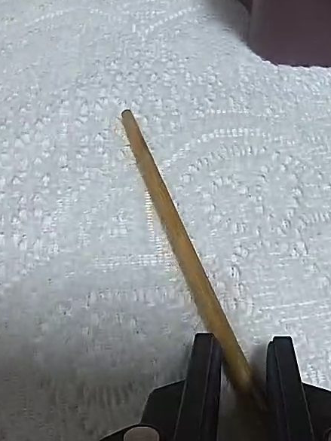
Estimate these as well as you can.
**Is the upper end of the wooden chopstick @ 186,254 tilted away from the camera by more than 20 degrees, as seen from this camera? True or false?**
True

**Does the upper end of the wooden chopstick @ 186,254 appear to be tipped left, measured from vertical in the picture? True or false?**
True

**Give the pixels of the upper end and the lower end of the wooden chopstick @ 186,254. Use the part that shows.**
123,110 and 252,396

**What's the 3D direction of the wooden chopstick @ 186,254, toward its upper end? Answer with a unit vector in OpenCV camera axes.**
[-0.34, -0.79, 0.51]

